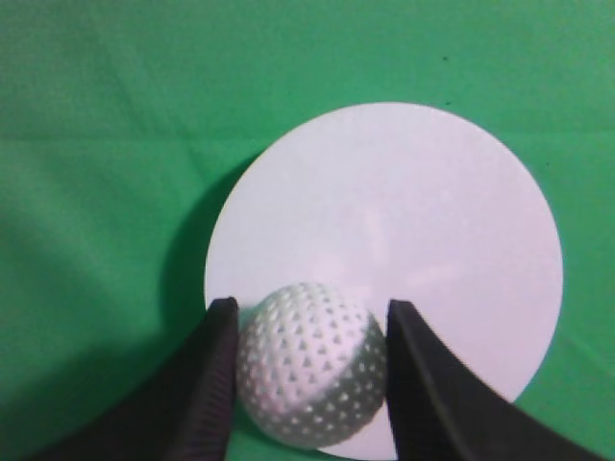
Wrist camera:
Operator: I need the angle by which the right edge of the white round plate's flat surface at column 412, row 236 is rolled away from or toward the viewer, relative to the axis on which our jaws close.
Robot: 0 deg.
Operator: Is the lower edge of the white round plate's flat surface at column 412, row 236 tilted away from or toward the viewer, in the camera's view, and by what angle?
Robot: Away from the viewer by 7 deg.
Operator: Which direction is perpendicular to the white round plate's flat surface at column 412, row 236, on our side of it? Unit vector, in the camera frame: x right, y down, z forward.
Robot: x=0.00, y=0.11, z=-0.99
